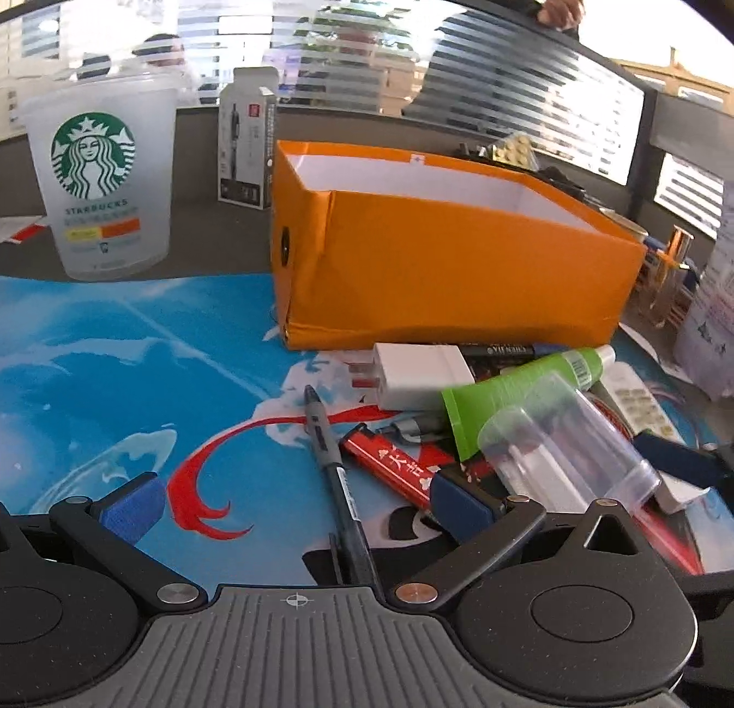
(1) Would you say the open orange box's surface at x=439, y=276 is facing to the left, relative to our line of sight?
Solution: No
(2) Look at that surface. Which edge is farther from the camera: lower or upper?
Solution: Lower
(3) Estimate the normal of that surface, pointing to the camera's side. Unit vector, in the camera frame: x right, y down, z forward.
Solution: [0.23, 0.58, -0.78]
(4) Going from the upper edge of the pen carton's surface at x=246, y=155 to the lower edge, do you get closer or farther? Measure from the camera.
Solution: Farther
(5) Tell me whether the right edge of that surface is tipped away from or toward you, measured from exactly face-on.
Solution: Toward
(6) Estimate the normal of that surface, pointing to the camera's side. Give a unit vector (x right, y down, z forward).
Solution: [-0.42, 0.52, -0.74]
